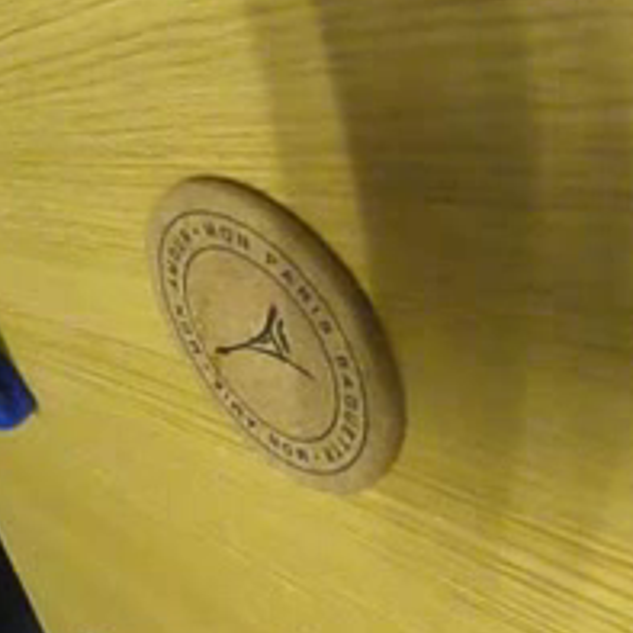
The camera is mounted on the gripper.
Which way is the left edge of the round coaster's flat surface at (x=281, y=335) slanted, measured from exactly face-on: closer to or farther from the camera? Farther.
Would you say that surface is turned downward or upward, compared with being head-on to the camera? Down.
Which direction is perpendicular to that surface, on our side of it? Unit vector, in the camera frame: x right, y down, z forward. (-0.70, 0.46, -0.54)
